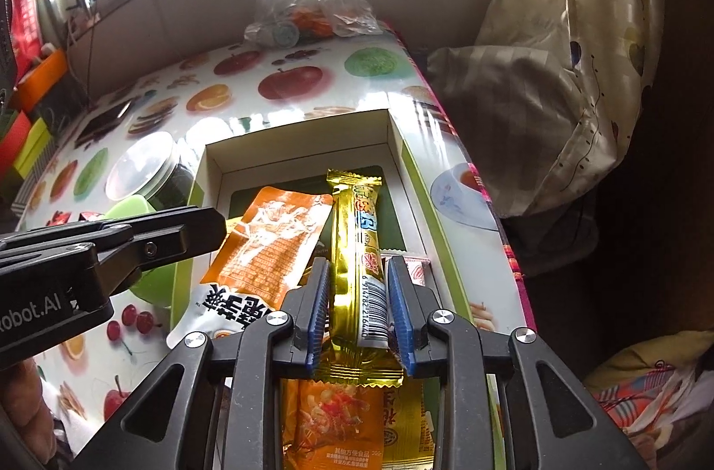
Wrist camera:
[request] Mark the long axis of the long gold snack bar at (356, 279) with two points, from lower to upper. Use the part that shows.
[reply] (360, 388) and (353, 169)
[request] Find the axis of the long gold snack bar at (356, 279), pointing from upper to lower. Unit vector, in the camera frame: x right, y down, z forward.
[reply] (0.03, 0.77, -0.64)
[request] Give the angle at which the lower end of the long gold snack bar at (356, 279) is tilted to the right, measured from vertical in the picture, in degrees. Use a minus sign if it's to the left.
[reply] 2
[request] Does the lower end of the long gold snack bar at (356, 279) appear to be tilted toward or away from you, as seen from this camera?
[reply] toward
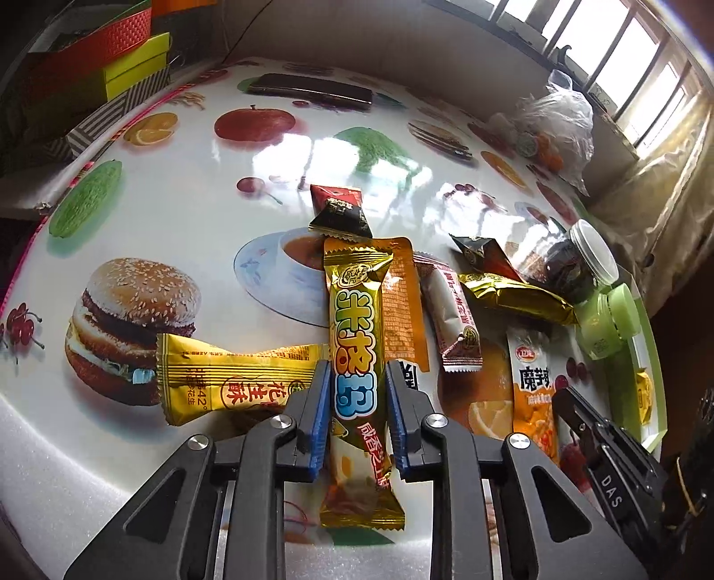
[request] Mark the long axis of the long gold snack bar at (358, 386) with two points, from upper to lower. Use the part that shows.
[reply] (356, 238) and (360, 531)
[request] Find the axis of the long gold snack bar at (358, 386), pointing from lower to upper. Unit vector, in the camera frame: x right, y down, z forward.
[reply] (-0.01, -0.88, 0.47)
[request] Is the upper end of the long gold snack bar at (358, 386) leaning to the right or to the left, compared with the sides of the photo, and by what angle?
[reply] 1° left
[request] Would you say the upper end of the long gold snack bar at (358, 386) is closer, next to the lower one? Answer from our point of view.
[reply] no
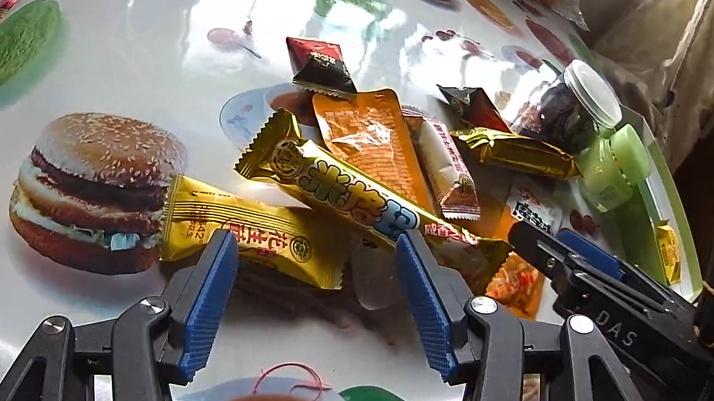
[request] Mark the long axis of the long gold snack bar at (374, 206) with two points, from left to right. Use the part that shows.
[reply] (248, 142) and (500, 267)
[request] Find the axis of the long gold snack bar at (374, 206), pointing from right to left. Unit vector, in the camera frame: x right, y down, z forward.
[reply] (-0.89, -0.45, -0.07)
